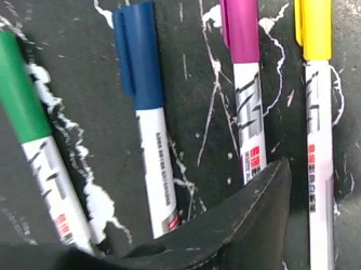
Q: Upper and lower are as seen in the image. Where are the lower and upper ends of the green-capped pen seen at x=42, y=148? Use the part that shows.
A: x=82, y=258 and x=1, y=31
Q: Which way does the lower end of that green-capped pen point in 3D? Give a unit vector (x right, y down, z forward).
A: x=0.27, y=0.95, z=0.14
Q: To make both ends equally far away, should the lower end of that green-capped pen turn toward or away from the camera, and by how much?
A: turn it 5 degrees toward the camera
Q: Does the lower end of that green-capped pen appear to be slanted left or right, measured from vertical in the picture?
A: right
